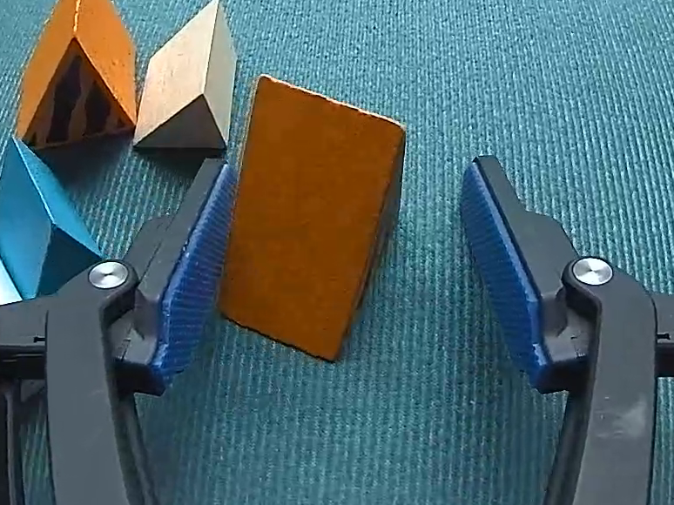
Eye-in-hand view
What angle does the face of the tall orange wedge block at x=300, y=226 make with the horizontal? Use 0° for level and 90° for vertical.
39 degrees.
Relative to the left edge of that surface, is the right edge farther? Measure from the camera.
No.
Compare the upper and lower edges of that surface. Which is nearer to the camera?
The upper edge.
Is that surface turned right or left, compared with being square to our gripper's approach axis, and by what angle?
14 degrees left.
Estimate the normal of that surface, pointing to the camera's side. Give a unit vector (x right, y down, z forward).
[-0.26, 0.37, -0.89]
